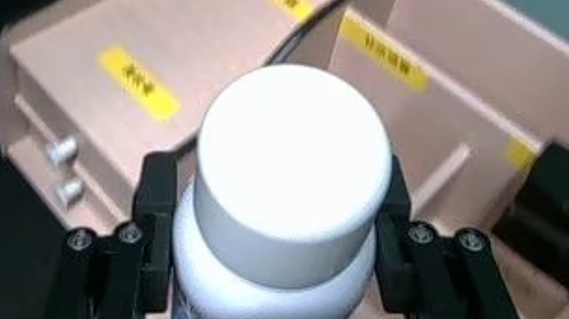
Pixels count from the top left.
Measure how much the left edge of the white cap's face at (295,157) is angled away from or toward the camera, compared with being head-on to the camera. 7° toward the camera
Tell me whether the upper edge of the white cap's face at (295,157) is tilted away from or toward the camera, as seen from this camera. away from the camera
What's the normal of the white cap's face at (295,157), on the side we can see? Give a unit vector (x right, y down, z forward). [0.09, -0.55, -0.83]
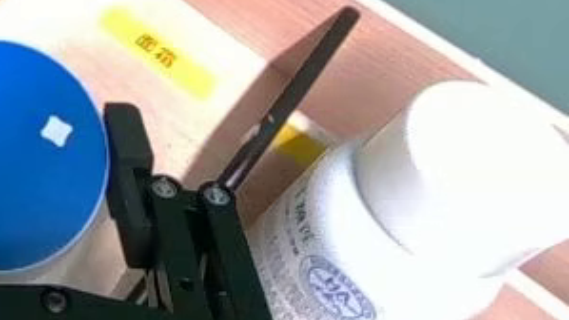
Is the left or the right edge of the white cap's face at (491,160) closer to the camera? the left edge
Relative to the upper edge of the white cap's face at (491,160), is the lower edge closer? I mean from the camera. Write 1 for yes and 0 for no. 1
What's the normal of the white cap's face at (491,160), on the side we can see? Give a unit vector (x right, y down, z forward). [0.34, -0.37, -0.86]
